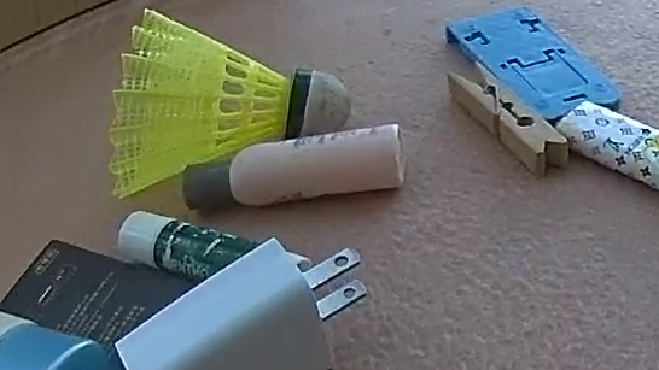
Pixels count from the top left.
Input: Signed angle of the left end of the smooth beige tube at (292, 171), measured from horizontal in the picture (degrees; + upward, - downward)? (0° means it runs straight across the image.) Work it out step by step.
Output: Ends: left (182, 194); right (403, 155)
Result: -10
